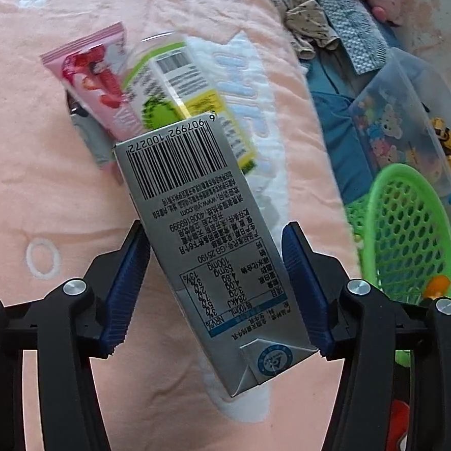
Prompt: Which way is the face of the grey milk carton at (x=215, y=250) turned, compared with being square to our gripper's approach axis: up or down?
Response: Up

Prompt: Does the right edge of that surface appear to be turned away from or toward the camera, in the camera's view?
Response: Away from the camera

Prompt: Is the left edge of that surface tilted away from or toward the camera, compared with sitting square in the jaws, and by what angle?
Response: 12° toward the camera

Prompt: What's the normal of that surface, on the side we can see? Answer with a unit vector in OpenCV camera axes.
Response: x=0.25, y=-0.01, z=-0.97

